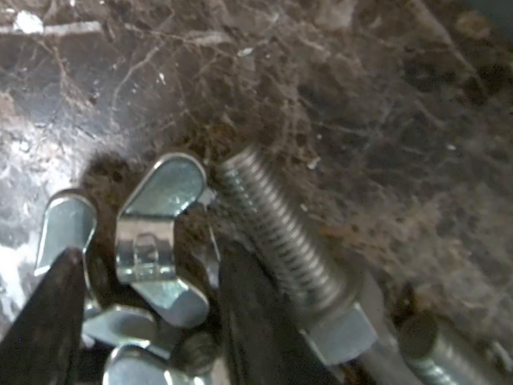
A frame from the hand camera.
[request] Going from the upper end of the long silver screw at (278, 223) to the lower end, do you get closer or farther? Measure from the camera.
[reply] farther
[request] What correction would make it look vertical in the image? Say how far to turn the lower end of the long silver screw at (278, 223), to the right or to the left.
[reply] turn it 31 degrees left
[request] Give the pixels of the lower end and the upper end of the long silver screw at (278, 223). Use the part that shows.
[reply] (329, 309) and (235, 152)
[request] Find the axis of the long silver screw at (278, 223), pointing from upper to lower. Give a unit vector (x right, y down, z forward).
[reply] (0.50, 0.81, 0.29)
